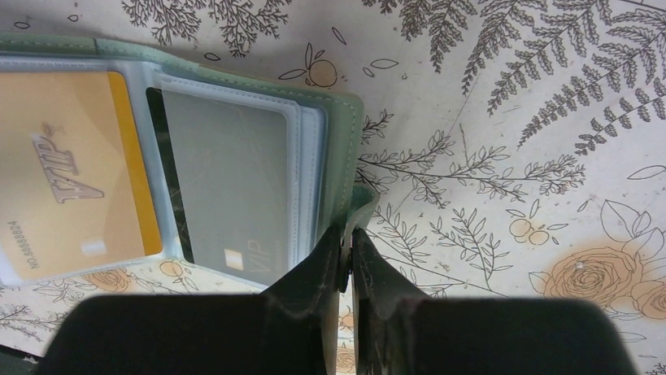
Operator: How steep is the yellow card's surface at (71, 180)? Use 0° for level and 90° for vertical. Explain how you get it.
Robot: Normal (right, down, forward): x=0.15, y=0.50, z=-0.85
Up: x=-0.13, y=0.51, z=-0.85
Result: 16 degrees.
